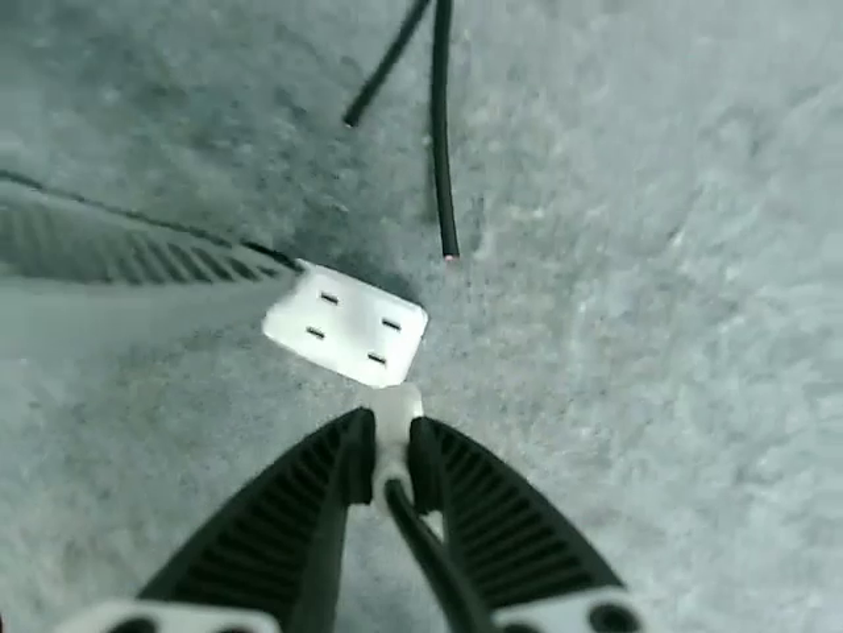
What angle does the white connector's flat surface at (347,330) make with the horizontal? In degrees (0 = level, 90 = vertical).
2 degrees
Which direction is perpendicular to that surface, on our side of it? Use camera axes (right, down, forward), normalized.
x=-0.06, y=-0.02, z=-1.00
